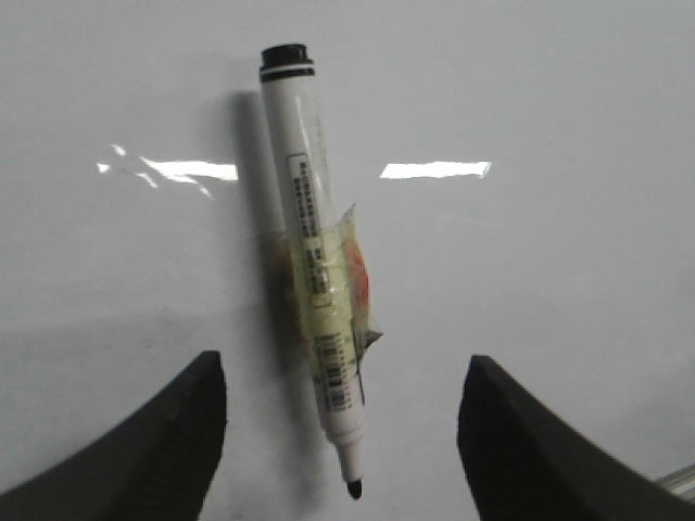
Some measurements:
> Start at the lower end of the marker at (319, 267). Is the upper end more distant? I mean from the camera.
No
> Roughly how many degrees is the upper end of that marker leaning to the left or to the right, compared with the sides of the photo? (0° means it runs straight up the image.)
To the left by 9°
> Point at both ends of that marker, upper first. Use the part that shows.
(283, 45) and (356, 498)
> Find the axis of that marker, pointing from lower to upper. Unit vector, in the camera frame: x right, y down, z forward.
[-0.15, -0.97, -0.19]
